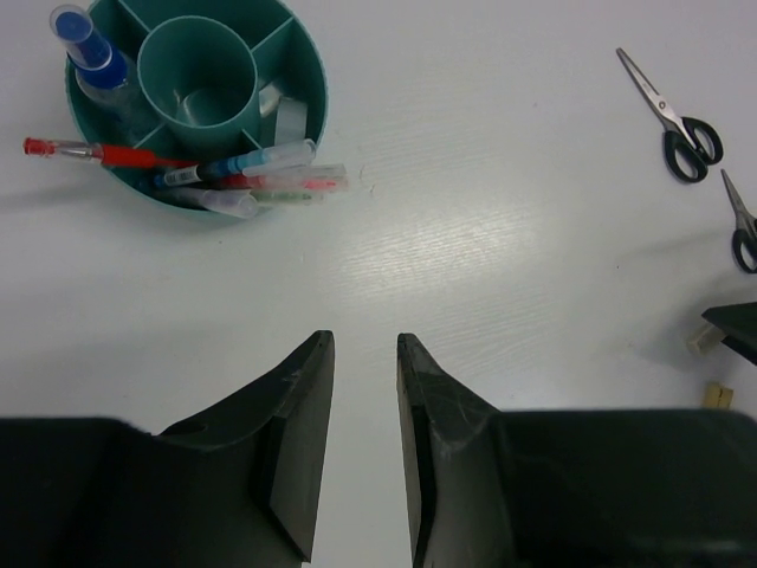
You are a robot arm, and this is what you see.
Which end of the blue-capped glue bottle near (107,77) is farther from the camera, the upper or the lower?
lower
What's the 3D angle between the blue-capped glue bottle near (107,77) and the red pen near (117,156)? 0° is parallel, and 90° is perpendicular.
42 degrees
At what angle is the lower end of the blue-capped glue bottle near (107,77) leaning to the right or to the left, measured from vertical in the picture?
35 degrees right
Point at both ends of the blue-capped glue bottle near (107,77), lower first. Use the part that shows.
(147,136) and (58,7)
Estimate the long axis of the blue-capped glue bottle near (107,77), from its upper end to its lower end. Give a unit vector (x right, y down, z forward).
x=-0.13, y=0.20, z=0.97
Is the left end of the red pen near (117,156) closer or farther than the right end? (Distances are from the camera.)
closer
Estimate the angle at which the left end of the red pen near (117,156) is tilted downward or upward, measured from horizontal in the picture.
8 degrees up
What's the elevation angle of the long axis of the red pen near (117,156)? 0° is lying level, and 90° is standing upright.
46 degrees
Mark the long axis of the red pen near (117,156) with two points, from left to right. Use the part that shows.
(23,143) and (196,167)
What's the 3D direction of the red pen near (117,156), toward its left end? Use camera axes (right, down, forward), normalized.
x=-0.51, y=0.10, z=-0.85
